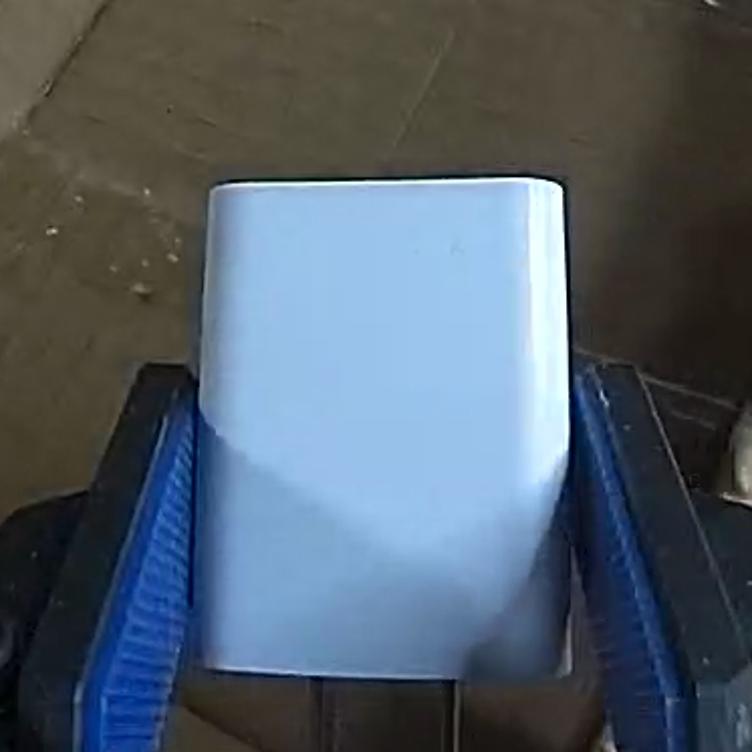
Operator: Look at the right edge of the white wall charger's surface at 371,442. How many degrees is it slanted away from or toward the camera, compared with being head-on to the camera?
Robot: Toward by 6 degrees.
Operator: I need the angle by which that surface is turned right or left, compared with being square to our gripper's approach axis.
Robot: Left by 7 degrees.
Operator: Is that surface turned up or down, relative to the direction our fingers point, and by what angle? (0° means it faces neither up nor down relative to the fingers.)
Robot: Up by 34 degrees.
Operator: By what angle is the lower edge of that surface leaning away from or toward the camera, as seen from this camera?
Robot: Toward by 3 degrees.
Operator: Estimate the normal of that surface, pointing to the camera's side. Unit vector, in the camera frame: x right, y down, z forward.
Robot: (-0.10, -0.10, -0.99)
